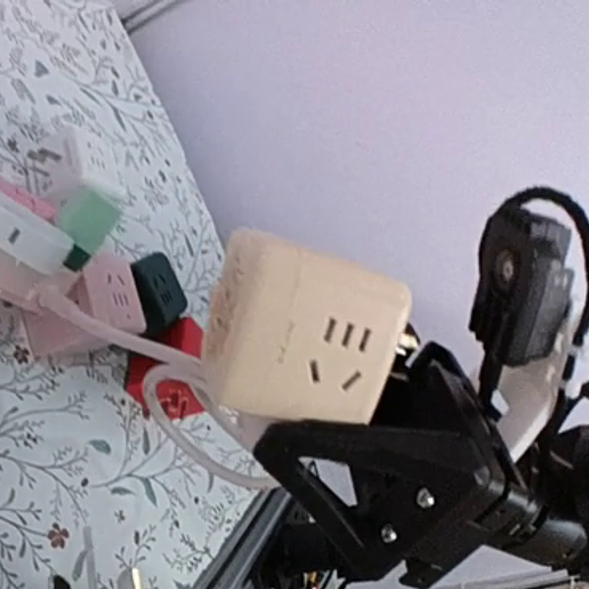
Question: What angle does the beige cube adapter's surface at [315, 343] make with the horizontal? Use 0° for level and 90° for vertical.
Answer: 68 degrees

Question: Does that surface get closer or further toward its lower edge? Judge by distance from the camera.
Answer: further

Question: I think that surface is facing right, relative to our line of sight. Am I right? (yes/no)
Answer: yes

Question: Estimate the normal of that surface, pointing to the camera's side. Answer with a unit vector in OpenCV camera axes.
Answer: x=0.23, y=0.22, z=-0.95

